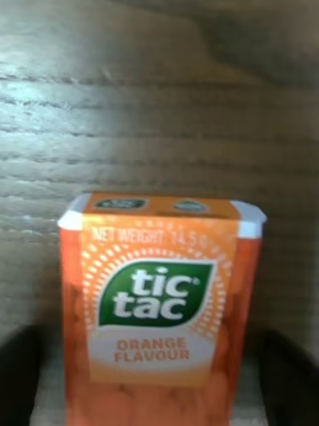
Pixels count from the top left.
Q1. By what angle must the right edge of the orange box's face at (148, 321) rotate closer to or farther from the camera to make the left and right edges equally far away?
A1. Turn it closer to the camera by 1°.

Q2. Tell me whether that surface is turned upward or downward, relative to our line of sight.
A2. Down.

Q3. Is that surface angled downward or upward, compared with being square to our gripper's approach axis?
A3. Up.

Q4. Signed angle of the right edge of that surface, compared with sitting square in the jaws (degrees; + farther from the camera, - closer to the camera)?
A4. 4

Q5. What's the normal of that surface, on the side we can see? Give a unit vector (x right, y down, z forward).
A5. [0.04, 0.28, -0.96]

